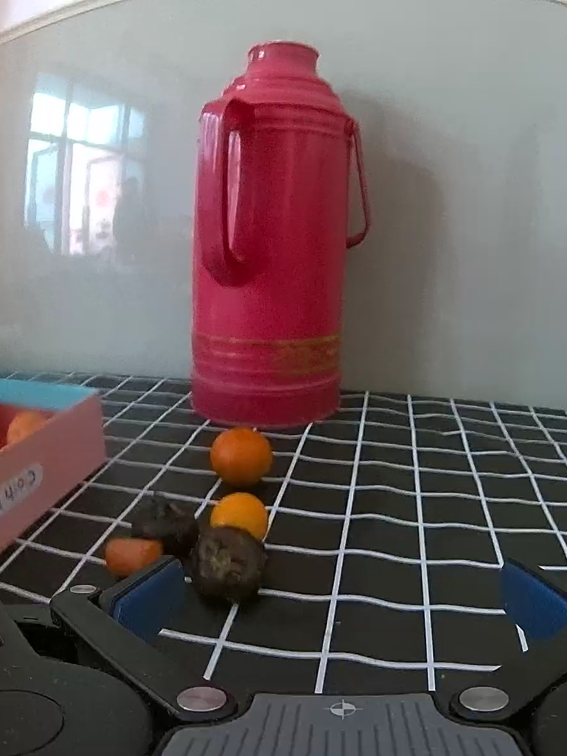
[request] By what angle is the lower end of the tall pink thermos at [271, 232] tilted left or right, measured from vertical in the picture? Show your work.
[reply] Ends: lower [259, 427]; upper [293, 42]
Result: 5 degrees left.
